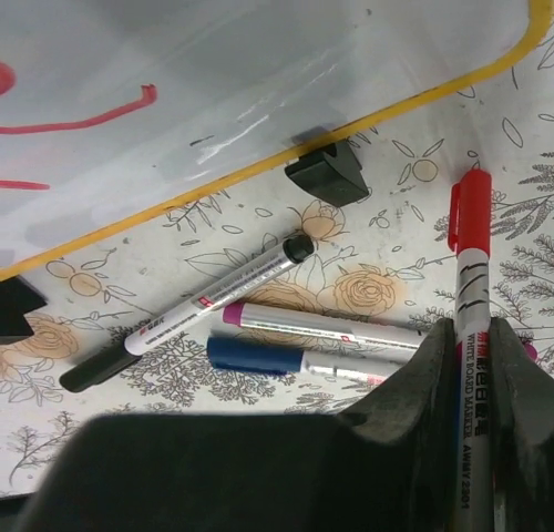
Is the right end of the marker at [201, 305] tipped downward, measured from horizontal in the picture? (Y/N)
N
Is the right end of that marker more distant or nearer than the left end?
Nearer
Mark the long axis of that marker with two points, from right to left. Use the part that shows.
[310, 238] and [64, 389]
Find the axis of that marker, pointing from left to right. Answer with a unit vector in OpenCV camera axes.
(0.71, -0.46, -0.53)
